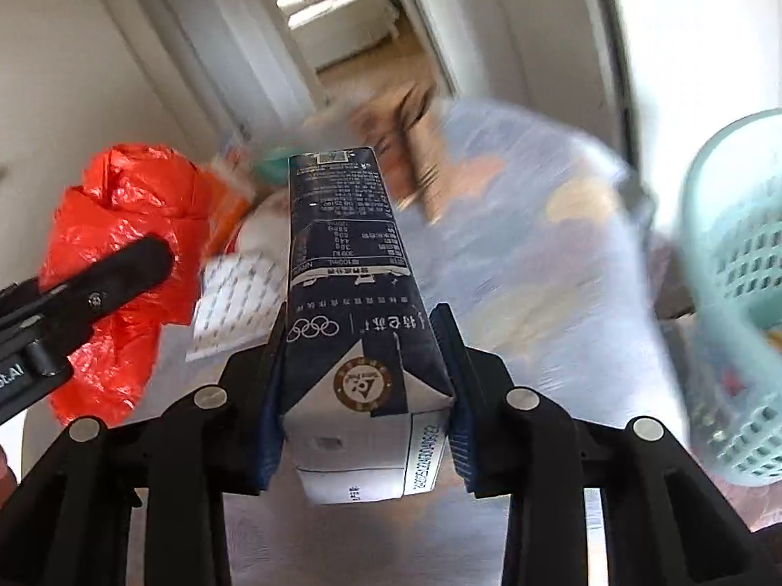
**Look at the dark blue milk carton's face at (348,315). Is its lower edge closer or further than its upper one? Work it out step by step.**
Normal (right, down, forward): [-0.01, -0.72, -0.70]
Result: closer

